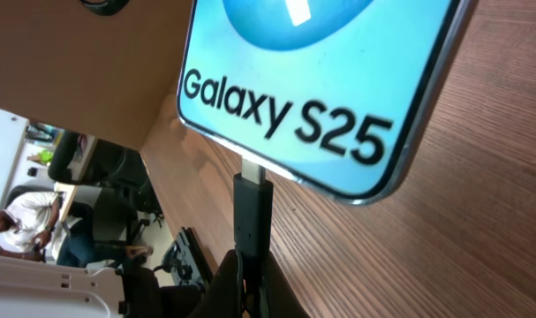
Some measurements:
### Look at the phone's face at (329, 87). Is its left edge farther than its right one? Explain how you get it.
Normal (right, down, forward): (-0.63, 0.01, -0.78)
Result: Yes.

